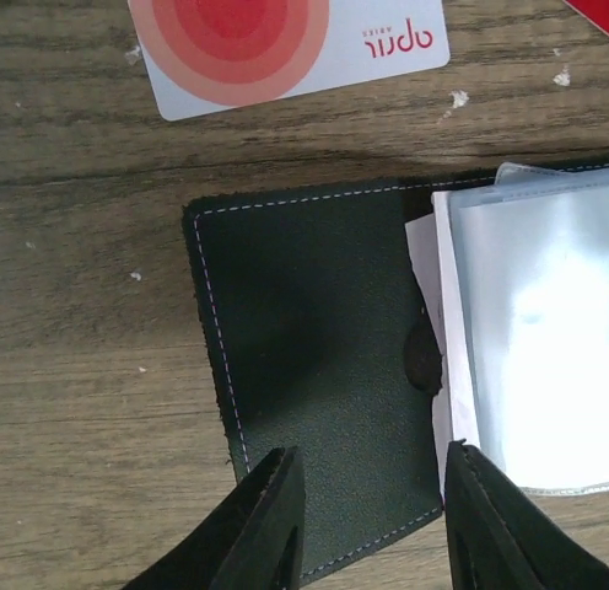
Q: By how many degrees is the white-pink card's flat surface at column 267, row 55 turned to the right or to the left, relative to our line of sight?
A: Left by 5°
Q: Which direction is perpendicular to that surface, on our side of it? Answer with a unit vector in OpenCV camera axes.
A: x=-0.03, y=0.19, z=-0.98
